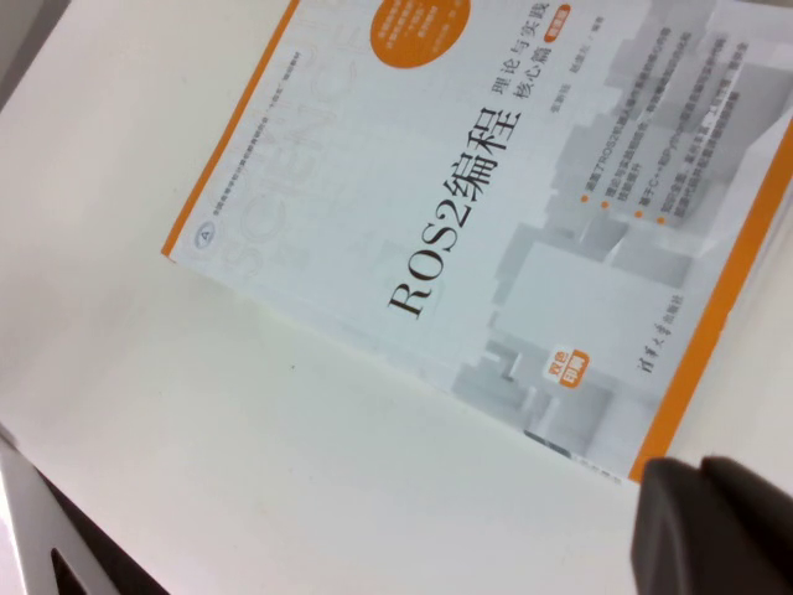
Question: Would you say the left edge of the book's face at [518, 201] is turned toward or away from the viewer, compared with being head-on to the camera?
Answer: Away

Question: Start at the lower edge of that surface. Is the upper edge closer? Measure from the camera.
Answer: Nope

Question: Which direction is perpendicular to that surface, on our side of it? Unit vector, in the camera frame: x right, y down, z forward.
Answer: [-0.41, -0.30, -0.86]

